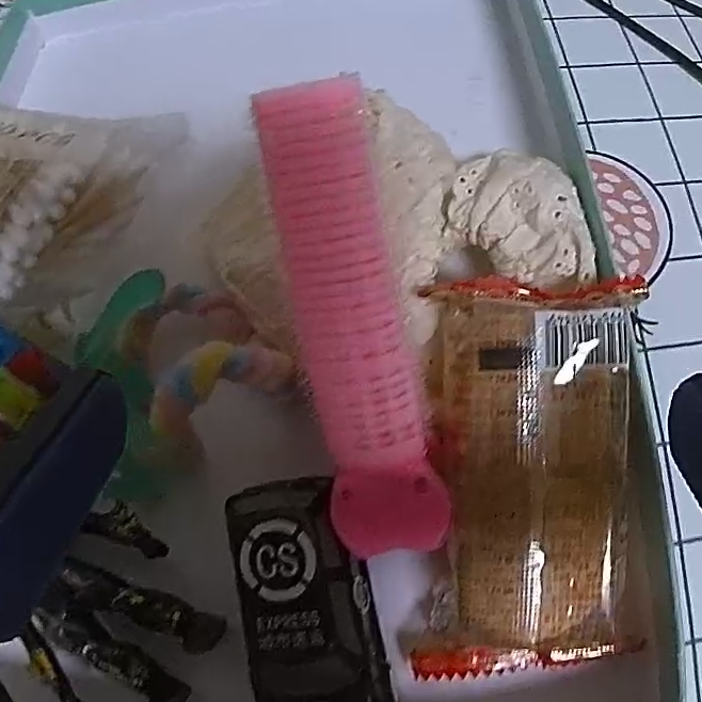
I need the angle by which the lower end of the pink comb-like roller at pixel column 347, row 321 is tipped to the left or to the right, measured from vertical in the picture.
11° to the right

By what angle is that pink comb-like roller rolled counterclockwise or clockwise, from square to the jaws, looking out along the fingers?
9° counterclockwise

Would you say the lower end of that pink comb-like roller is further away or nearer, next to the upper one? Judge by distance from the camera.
Further away

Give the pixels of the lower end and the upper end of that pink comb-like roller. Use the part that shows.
column 399, row 556 and column 302, row 83

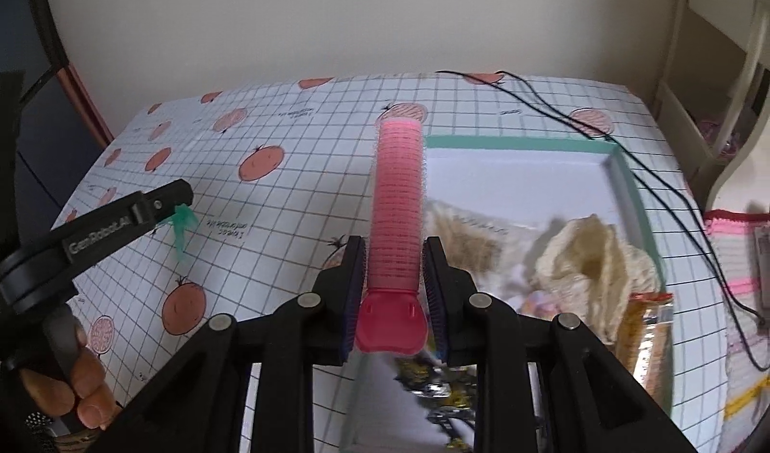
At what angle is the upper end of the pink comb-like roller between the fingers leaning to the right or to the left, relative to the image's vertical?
2° to the right

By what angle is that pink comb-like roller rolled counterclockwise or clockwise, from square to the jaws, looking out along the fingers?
3° clockwise

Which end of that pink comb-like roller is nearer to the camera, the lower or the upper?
The lower end

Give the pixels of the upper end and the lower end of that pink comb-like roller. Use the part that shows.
column 400, row 117 and column 391, row 354

